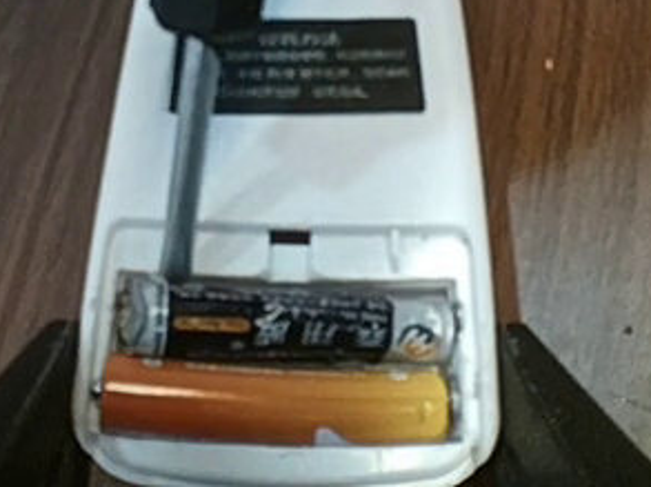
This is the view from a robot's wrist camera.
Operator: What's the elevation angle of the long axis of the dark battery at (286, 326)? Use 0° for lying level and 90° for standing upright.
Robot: 24 deg
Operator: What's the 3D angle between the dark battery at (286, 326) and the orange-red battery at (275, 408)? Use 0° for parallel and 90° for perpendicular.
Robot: 3 deg
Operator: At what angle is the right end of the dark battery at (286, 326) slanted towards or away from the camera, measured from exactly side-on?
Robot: away from the camera by 2 deg
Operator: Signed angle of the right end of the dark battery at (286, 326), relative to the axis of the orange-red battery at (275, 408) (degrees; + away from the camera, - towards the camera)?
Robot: -1
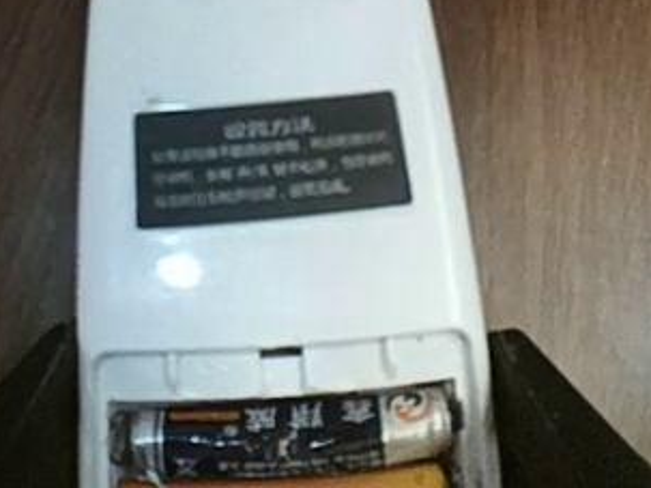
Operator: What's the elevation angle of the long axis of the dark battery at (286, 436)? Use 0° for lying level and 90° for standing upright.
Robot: 1 deg
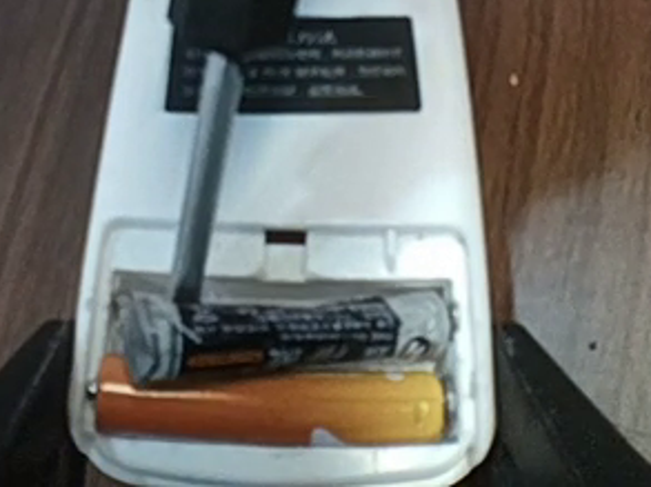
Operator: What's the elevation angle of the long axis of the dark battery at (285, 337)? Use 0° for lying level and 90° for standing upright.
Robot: 27 deg
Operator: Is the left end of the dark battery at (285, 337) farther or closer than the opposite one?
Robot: closer
